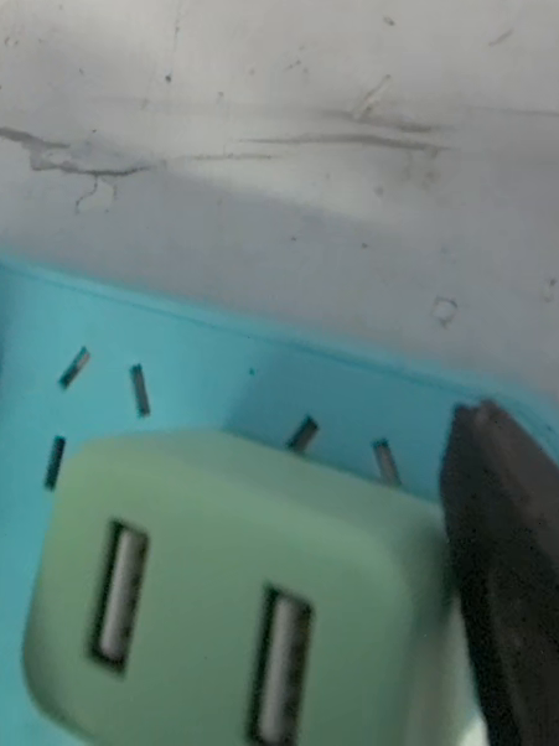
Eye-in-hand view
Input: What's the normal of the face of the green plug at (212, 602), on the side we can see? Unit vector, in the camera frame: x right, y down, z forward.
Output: x=-0.32, y=0.01, z=-0.95
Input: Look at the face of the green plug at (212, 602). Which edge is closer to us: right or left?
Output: the right edge
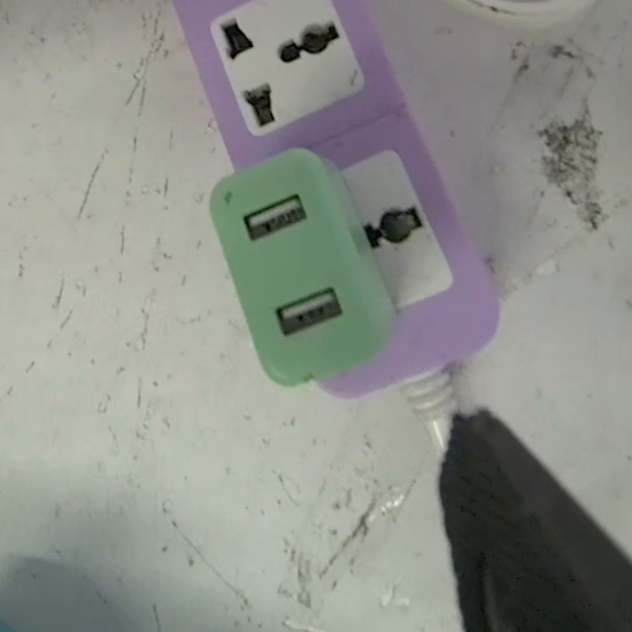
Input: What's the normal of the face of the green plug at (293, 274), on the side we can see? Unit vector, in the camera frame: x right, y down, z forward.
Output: x=-0.11, y=0.11, z=-0.99
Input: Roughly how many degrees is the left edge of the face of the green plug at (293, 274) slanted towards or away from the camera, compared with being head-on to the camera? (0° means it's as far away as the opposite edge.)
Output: away from the camera by 8°
